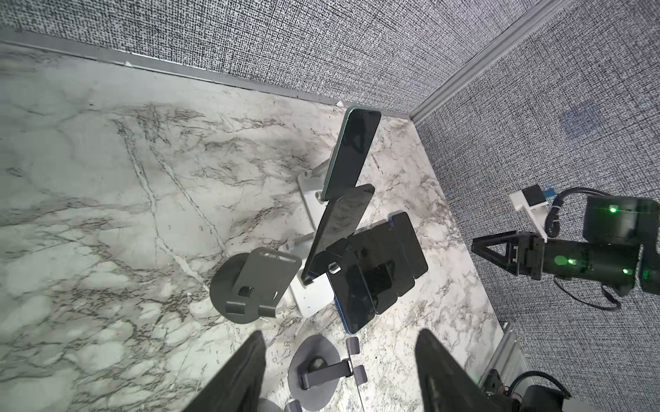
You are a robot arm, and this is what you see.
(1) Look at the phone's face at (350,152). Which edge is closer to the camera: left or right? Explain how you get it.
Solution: Normal (right, down, forward): x=0.58, y=0.59, z=-0.56
Result: The left edge.
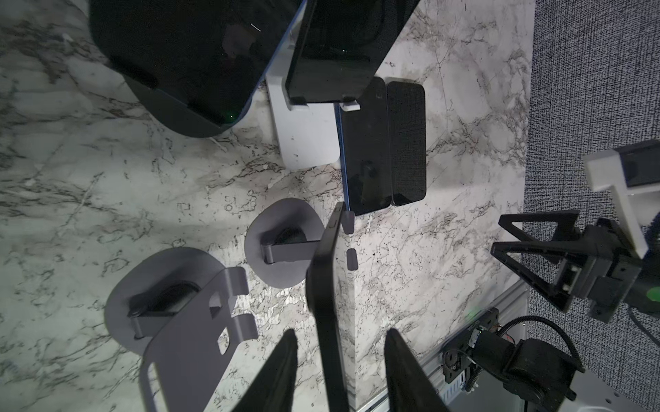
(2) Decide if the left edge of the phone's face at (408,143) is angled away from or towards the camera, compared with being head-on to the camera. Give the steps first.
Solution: Normal (right, down, forward): x=0.52, y=0.10, z=-0.85
Result: Towards the camera.
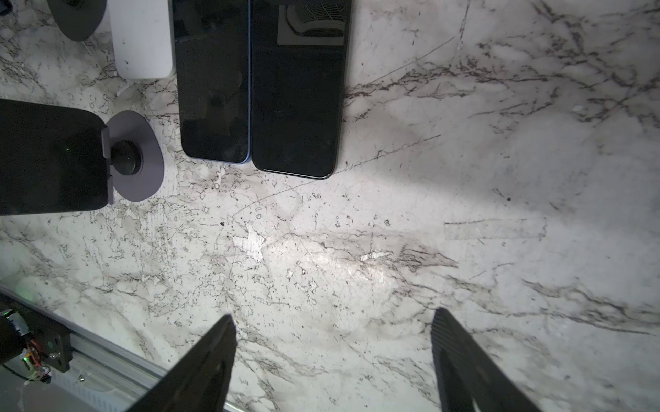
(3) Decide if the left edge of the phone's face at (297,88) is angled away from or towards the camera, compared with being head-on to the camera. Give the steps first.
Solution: Normal (right, down, forward): x=-0.26, y=0.23, z=-0.94
Result: Away from the camera.
